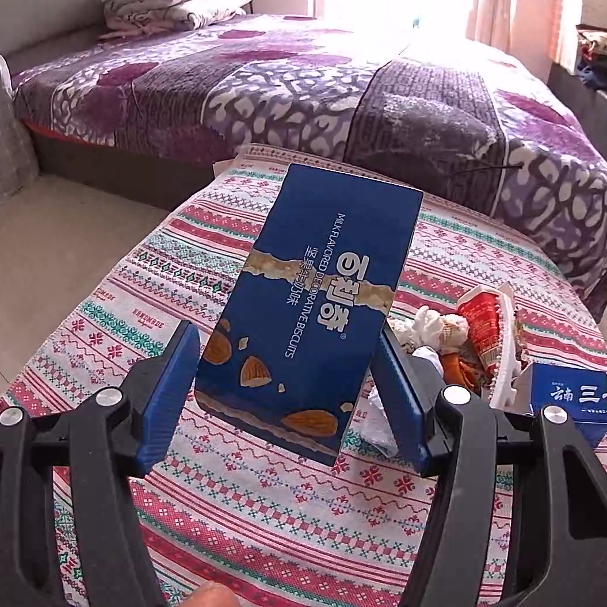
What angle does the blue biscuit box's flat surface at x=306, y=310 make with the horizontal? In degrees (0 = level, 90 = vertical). 27°
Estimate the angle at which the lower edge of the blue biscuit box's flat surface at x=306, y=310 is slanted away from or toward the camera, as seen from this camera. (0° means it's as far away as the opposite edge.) toward the camera by 12°
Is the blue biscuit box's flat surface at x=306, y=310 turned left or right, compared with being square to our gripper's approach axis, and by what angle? left by 18°
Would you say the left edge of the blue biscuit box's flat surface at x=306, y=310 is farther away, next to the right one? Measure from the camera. yep
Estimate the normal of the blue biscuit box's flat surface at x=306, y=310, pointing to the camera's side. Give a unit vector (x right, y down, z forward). [-0.18, -0.22, -0.96]
